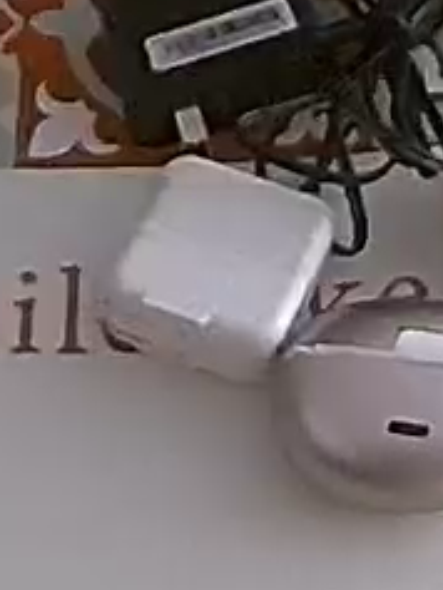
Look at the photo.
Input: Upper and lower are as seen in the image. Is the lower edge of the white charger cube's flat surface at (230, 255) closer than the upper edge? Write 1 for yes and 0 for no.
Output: 1
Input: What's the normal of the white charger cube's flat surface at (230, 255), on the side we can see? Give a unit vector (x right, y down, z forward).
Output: (0.04, -0.38, -0.92)
